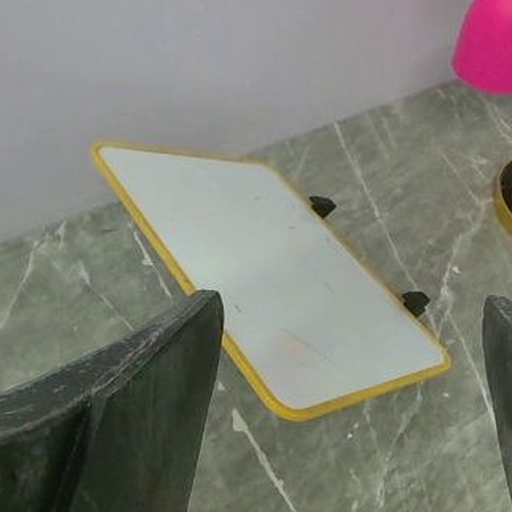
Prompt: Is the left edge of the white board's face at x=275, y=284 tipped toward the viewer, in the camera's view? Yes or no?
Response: Yes.

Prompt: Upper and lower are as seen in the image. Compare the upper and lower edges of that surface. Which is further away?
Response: The upper edge.

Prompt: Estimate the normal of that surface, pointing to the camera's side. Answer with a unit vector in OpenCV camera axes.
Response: x=0.43, y=-0.76, z=-0.48

